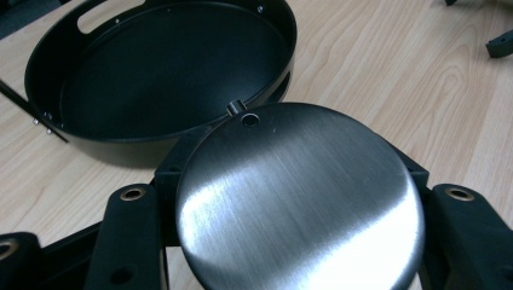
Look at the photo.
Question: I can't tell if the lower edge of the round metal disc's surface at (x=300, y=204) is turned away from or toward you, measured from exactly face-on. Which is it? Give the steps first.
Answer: Normal (right, down, forward): x=-0.06, y=-0.58, z=-0.81
Result: Toward.

